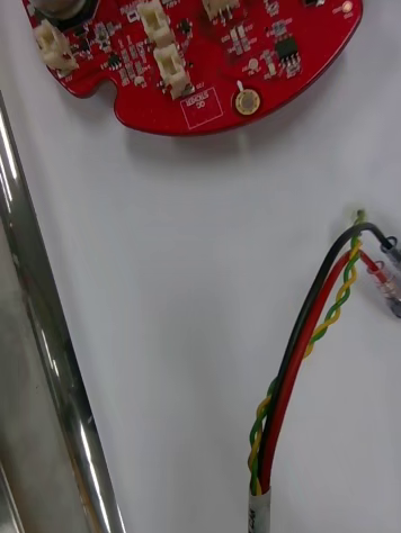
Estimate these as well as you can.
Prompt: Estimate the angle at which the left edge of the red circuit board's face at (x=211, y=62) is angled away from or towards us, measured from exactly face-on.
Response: 14° away.

